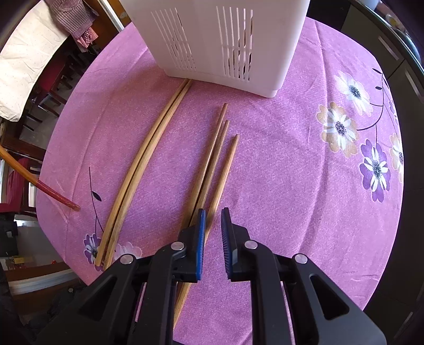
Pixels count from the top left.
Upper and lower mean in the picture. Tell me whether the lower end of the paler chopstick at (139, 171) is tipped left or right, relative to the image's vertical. left
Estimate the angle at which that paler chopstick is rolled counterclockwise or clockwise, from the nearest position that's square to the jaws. 26° clockwise
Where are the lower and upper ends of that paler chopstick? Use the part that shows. (105, 269) and (191, 80)
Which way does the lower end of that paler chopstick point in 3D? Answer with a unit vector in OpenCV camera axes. [-0.42, 0.90, -0.12]
